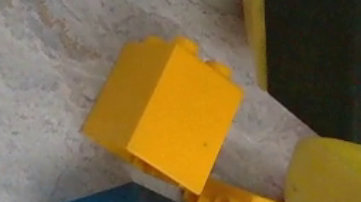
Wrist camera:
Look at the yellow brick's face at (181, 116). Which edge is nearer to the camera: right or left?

the left edge

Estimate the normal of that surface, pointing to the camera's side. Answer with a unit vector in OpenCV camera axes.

[0.58, 0.08, -0.81]

